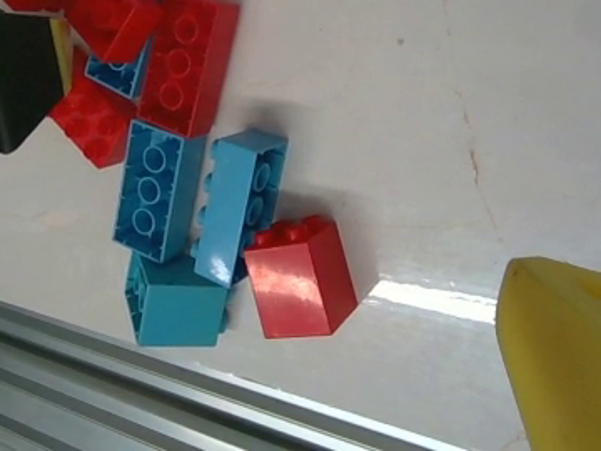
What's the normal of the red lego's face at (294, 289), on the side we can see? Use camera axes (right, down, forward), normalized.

x=-0.39, y=0.27, z=-0.88

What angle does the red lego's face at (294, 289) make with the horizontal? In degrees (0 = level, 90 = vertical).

1 deg

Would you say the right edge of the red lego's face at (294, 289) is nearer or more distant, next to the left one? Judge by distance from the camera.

Nearer

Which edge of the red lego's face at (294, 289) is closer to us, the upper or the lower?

Upper

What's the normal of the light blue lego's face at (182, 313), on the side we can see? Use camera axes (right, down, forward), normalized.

x=0.38, y=0.39, z=-0.84

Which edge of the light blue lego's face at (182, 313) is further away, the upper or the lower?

Lower

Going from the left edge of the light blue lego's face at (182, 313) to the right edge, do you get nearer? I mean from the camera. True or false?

False

